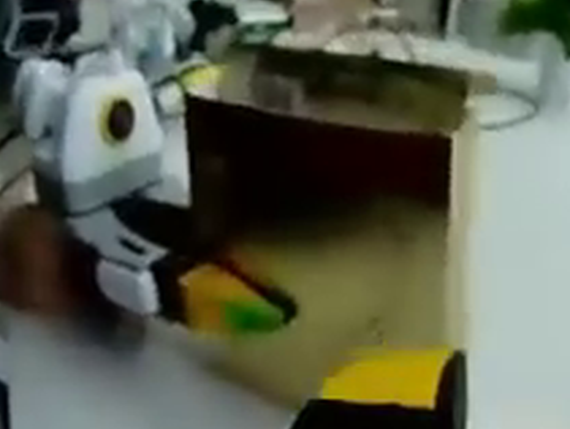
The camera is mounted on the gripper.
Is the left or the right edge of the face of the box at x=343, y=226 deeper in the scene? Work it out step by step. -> Normal (right, down, forward): x=-0.53, y=0.38, z=-0.76
Result: Left.
